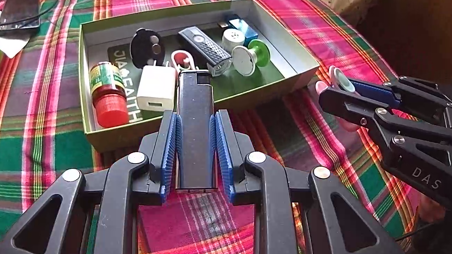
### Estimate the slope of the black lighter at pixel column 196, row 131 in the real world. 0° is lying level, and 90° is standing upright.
6°

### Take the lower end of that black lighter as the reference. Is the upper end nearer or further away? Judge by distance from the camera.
further away

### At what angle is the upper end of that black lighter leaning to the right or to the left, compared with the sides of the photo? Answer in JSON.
{"direction": "left", "degrees": 1}

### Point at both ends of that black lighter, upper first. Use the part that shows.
column 195, row 70 and column 197, row 191

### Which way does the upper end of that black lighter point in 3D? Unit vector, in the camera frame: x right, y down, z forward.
[-0.08, -0.93, 0.37]

